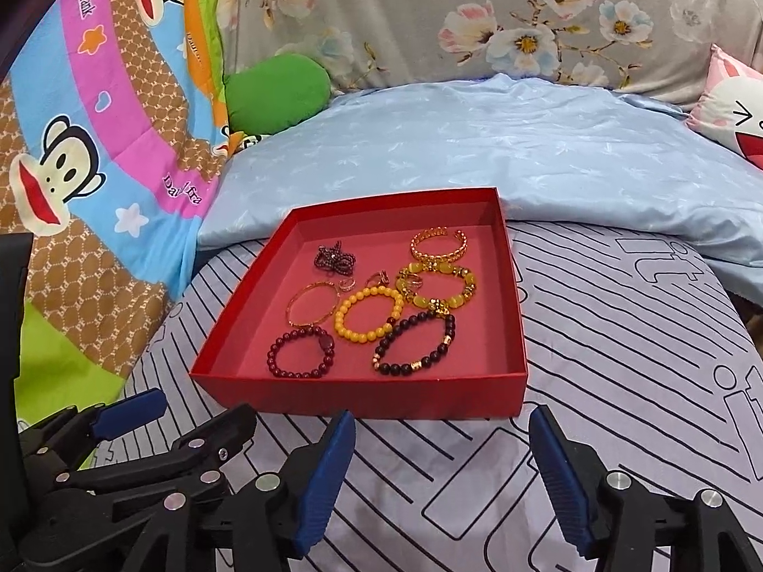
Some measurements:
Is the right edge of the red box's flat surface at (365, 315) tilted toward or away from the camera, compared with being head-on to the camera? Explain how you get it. Normal (right, down, forward): [-0.22, -0.75, -0.62]
Result: toward
